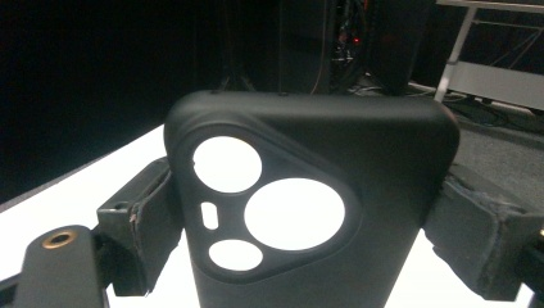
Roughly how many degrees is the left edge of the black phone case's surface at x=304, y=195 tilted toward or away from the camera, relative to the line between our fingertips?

1° away

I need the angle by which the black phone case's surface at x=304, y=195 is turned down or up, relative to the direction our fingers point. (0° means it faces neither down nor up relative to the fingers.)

7° down

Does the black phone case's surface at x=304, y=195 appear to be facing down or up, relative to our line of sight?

Down

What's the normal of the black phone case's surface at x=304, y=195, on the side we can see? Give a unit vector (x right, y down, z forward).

x=-0.01, y=0.41, z=-0.91

